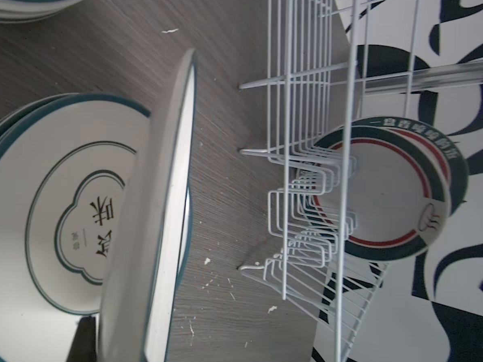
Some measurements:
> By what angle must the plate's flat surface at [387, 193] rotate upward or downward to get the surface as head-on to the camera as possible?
turn it 6° upward
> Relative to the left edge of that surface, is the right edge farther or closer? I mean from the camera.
closer
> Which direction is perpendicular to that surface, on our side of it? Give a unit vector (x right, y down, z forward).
(-0.71, 0.07, -0.70)
